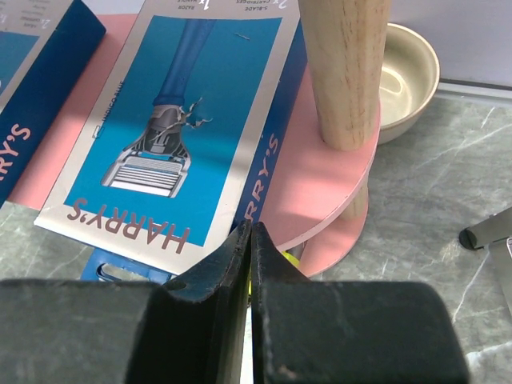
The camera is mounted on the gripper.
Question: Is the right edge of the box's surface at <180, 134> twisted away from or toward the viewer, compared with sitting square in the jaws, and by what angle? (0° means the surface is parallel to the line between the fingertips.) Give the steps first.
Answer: Normal (right, down, forward): [-0.25, -0.32, -0.91]
Line between the fingertips: [1.00, 0.00, -0.03]
Result: toward the viewer by 13 deg

